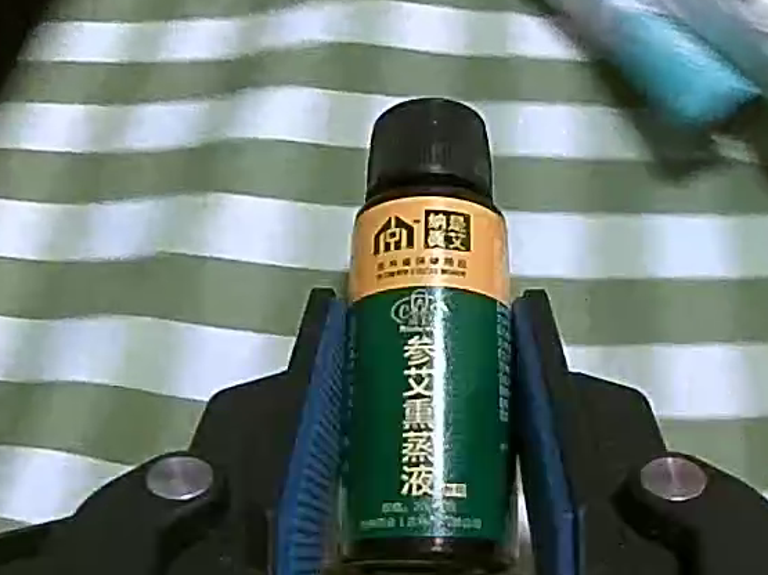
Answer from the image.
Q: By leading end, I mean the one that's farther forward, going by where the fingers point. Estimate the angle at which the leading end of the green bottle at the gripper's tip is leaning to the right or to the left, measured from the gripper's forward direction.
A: 0 degrees.
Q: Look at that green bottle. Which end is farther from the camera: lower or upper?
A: Upper.
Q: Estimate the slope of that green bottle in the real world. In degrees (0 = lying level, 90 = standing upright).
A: 3 degrees.
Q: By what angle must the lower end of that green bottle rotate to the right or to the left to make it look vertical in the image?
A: 0 degrees.
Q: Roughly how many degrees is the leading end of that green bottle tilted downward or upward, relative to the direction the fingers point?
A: Up by 37 degrees.
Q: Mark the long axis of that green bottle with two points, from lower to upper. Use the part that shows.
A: (432, 570) and (433, 98)
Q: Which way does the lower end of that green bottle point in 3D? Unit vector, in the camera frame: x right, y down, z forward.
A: x=-0.03, y=0.90, z=-0.44
